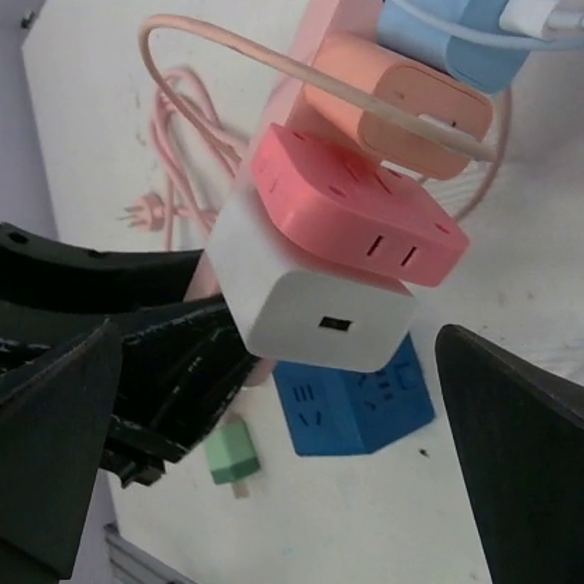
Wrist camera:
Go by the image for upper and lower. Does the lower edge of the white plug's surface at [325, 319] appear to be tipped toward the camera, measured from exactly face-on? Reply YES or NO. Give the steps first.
Normal (right, down, forward): (0.27, 0.58, -0.77)
Result: NO

